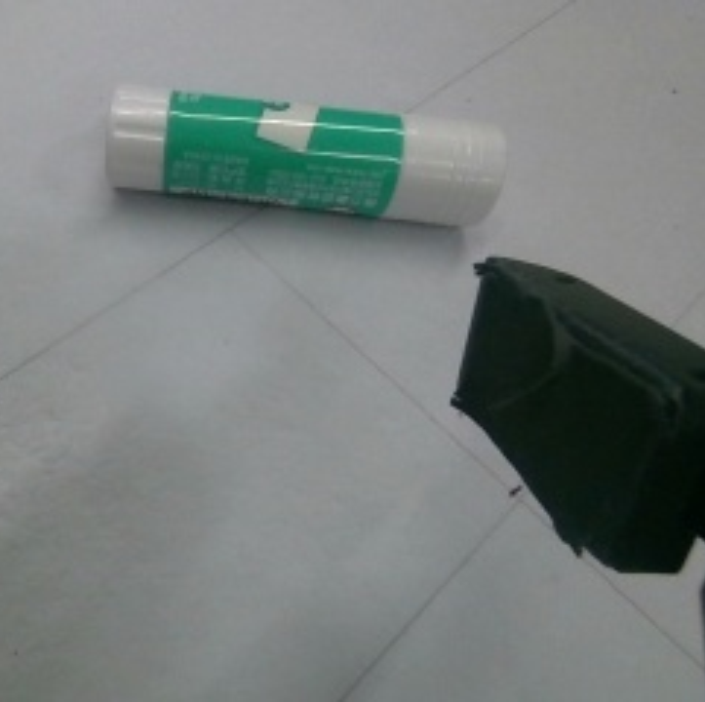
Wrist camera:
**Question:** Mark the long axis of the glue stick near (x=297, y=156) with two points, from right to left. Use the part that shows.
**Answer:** (x=502, y=182) and (x=107, y=132)

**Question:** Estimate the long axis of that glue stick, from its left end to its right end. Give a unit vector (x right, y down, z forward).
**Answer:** (0.96, 0.13, 0.24)

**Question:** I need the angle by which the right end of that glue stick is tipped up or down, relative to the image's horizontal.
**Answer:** 7° down.

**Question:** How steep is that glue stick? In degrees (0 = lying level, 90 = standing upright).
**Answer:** 1°.

